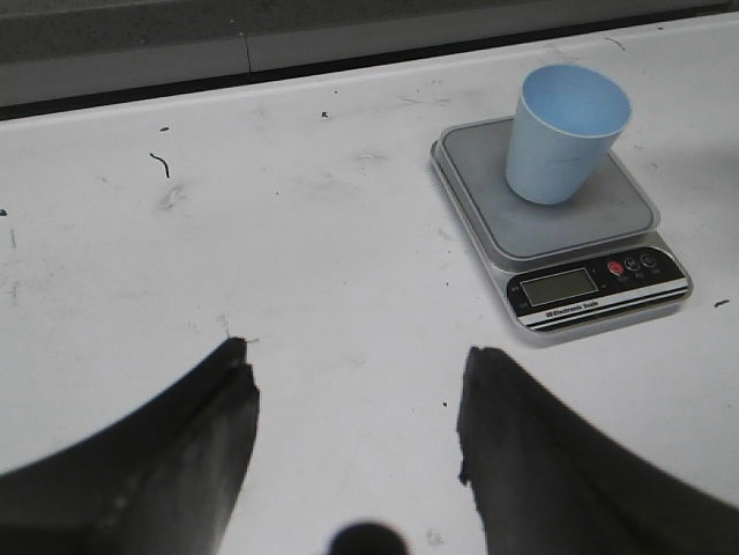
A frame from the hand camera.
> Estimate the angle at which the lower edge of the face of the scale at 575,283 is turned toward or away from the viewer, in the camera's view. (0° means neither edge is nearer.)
Toward by 29 deg
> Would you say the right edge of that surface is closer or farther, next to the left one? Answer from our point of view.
Farther
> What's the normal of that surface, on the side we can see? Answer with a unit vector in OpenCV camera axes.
x=0.10, y=-0.46, z=-0.88
